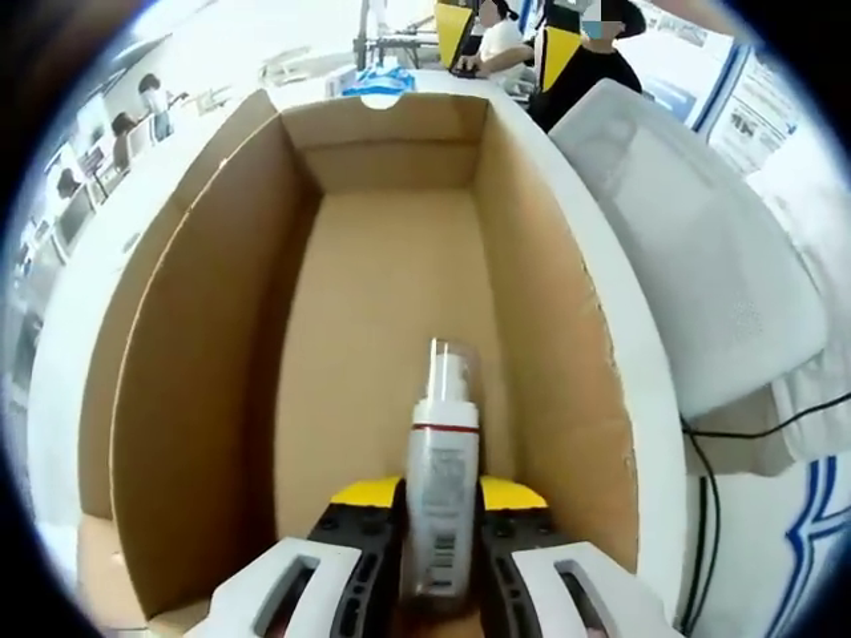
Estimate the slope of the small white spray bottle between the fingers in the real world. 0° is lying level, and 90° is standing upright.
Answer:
5°
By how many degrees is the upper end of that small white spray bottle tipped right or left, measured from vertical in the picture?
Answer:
right by 3°
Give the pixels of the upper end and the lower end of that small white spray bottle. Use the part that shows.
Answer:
(450, 340) and (434, 612)
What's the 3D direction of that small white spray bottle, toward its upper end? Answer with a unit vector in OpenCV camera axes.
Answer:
x=0.08, y=-0.81, z=0.57
